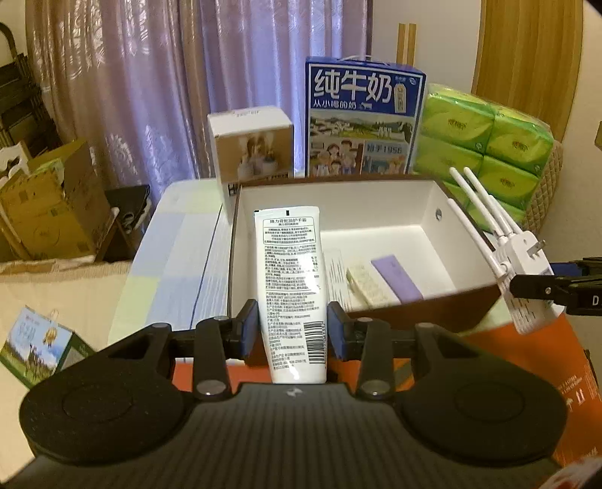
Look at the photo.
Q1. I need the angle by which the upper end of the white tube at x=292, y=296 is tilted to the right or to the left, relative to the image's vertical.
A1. 4 degrees to the left

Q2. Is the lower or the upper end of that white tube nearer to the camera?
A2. The lower end

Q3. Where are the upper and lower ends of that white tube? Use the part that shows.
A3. x=286, y=207 and x=298, y=384

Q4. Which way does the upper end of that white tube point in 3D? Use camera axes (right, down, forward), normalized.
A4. (-0.08, -0.88, 0.47)

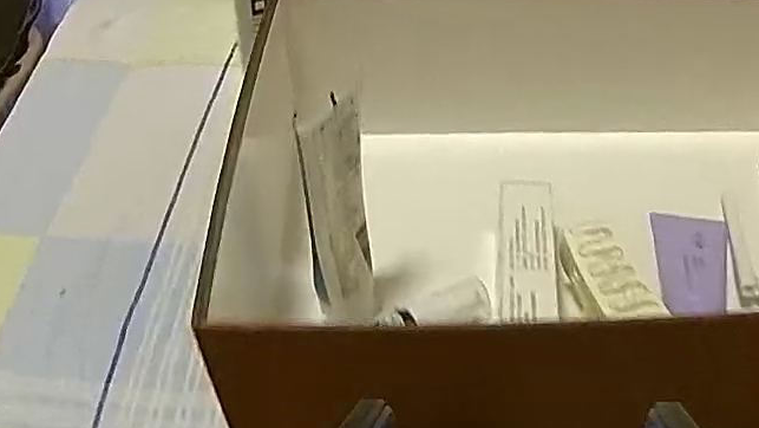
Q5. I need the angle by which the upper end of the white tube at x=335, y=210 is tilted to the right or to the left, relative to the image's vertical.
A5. 6 degrees to the left

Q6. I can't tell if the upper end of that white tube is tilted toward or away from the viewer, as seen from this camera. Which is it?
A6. Toward the viewer

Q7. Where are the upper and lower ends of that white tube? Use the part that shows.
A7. x=324, y=93 and x=348, y=326

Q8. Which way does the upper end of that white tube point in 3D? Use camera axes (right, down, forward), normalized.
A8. (-0.05, -0.76, -0.65)

